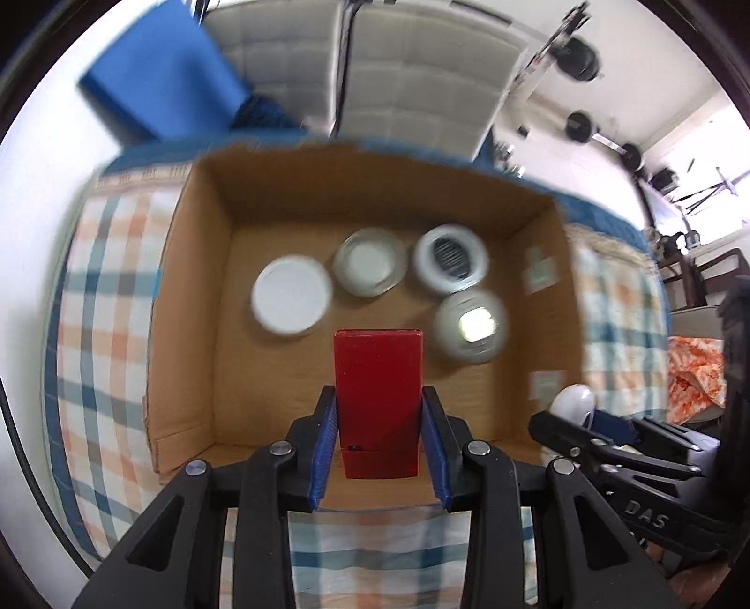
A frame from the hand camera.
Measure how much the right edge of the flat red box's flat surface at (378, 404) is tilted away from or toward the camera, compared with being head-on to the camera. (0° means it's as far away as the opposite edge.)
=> 0°.
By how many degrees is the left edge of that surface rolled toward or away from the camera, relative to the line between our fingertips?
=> 1° away from the camera.
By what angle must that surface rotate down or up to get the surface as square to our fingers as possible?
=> Turn it 8° down.
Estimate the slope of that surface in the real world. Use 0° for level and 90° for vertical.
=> 20°.
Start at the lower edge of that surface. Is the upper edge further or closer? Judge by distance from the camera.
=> Closer.
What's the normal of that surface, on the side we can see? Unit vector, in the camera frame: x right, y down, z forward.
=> [-0.01, 0.09, -1.00]
